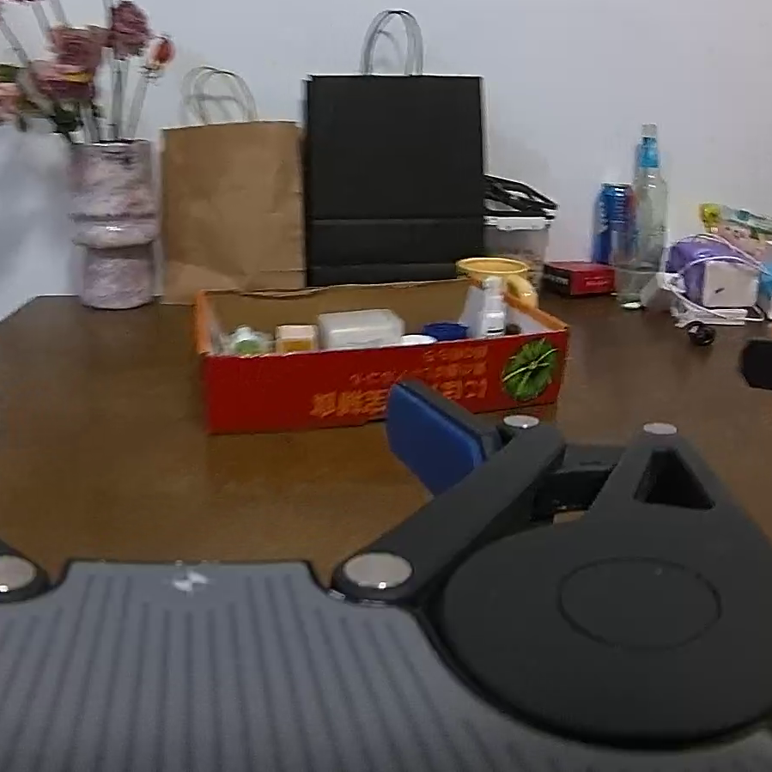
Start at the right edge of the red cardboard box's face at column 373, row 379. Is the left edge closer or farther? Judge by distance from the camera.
closer
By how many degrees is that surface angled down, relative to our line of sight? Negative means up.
23
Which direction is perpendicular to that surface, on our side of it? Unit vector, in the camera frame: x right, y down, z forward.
(0.28, 0.39, -0.88)
